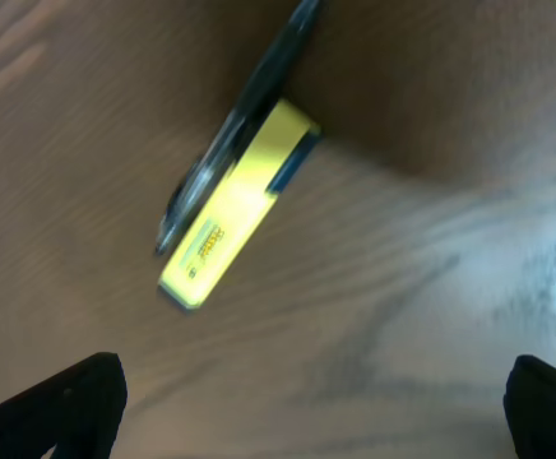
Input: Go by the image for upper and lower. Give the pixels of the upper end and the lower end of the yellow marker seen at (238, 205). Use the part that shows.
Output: (303, 114) and (172, 299)
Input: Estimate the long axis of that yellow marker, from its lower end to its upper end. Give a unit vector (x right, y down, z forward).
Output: (0.54, -0.68, -0.50)
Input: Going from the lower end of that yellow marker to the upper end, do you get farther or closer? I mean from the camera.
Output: closer
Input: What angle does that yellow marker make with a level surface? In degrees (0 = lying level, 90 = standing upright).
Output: 1°
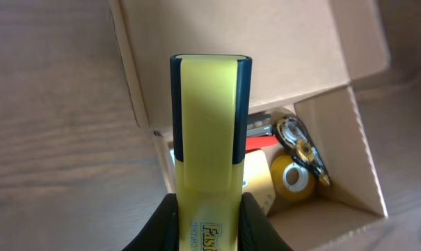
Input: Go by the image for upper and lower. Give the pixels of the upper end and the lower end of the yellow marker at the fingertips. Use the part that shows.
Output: (205, 54) and (210, 250)
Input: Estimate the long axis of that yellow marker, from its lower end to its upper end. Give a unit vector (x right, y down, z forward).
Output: (-0.02, -0.95, -0.30)
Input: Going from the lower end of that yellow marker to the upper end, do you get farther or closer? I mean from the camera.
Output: closer
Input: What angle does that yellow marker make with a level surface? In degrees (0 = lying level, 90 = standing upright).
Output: 21°
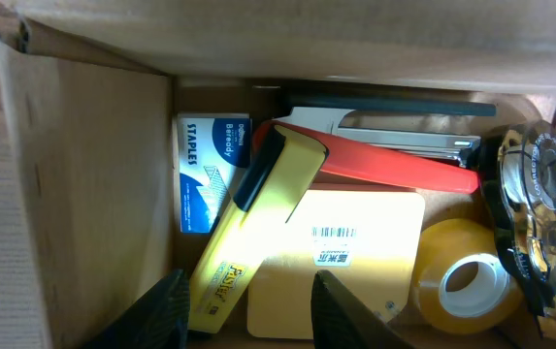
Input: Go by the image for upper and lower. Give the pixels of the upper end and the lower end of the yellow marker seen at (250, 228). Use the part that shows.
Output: (301, 132) and (195, 332)
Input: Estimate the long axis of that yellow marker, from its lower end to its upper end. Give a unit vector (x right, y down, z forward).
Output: (0.43, -0.81, -0.39)
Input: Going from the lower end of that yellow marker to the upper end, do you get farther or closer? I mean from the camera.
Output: closer
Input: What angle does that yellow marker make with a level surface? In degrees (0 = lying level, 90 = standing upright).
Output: 11°
